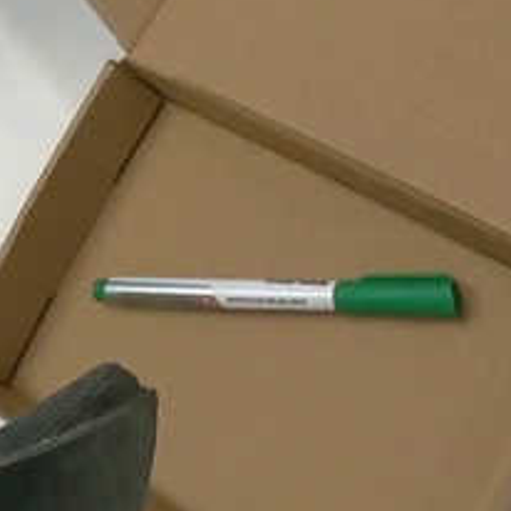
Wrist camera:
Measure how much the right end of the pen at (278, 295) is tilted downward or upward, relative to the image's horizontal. 0°
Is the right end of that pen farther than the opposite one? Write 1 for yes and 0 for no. 0
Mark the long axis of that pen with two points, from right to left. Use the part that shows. (460, 296) and (92, 294)
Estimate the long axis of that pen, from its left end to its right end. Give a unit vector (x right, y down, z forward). (0.85, -0.01, -0.53)
